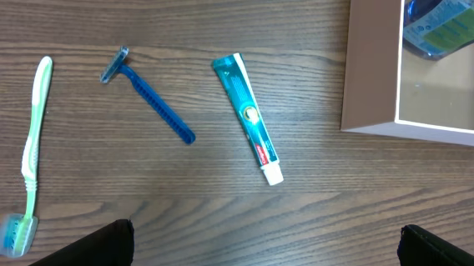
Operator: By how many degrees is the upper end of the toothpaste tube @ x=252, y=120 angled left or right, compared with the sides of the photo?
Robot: 22 degrees left
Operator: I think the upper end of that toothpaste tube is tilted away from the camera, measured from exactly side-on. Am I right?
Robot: yes
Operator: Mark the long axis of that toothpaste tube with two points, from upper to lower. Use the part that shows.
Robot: x=225, y=56 and x=277, y=183
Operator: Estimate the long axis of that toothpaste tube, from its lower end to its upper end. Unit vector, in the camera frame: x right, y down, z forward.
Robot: [-0.37, -0.92, 0.12]
